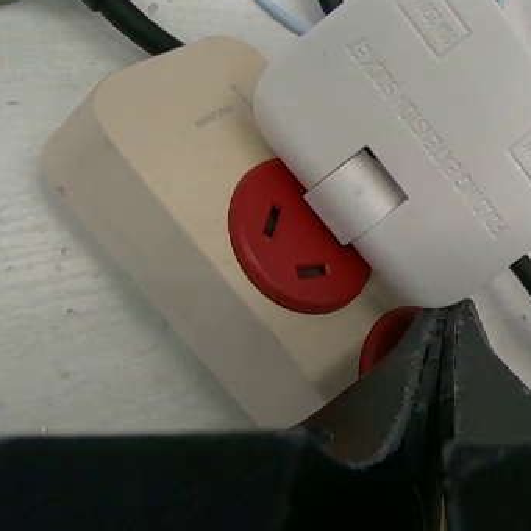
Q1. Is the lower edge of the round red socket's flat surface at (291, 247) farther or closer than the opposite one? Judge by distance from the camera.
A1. Closer

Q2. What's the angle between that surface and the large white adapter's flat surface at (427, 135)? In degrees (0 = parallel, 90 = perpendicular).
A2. 51°

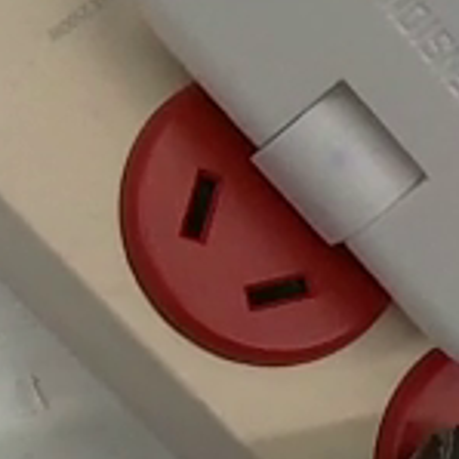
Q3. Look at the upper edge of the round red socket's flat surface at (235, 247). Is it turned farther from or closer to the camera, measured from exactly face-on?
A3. Farther from the camera

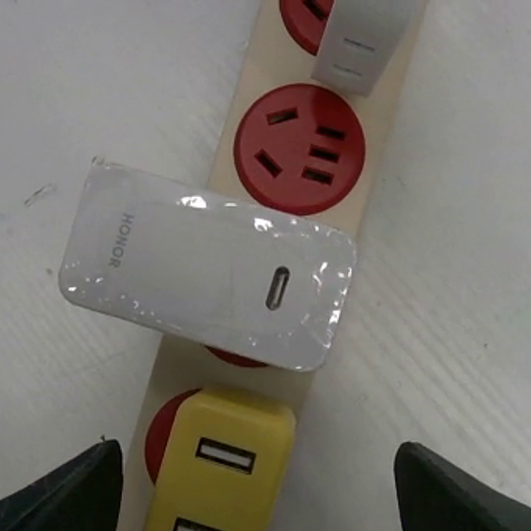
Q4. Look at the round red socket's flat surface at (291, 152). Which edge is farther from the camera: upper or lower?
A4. The upper edge

